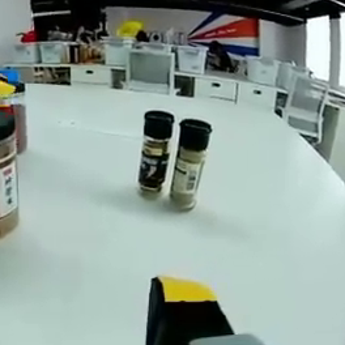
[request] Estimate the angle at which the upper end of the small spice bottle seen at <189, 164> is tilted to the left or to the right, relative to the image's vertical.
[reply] right by 11 deg
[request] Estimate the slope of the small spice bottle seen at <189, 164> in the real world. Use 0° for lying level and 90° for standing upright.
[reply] 89 deg
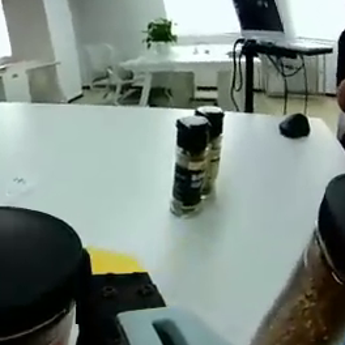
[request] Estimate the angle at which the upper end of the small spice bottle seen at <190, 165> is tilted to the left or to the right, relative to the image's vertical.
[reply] right by 5 deg
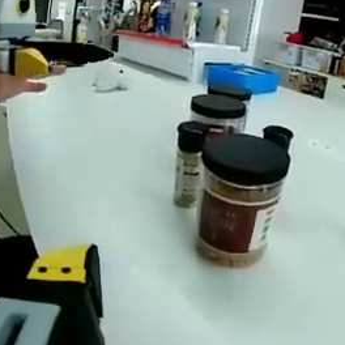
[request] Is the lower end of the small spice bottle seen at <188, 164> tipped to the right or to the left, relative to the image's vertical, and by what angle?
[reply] left by 3 deg
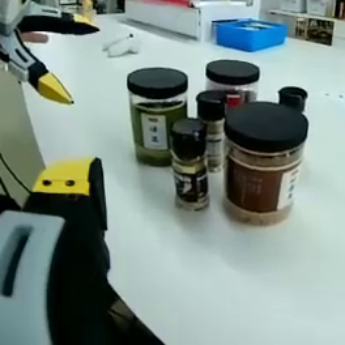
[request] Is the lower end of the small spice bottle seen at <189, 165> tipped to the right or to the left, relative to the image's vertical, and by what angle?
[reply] right by 4 deg
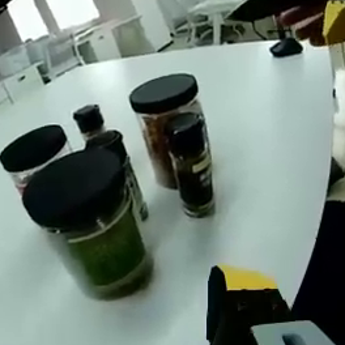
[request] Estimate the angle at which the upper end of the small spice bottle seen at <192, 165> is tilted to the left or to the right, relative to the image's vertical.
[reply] left by 10 deg
